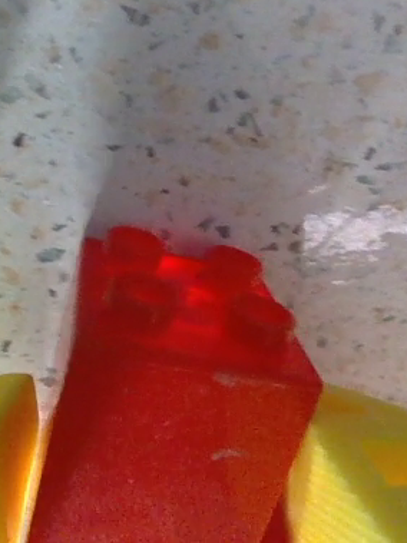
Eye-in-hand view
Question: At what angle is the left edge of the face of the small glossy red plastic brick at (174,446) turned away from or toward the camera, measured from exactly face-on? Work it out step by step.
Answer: Normal (right, down, forward): (0.16, 0.44, -0.89)
Result: 8 deg toward the camera

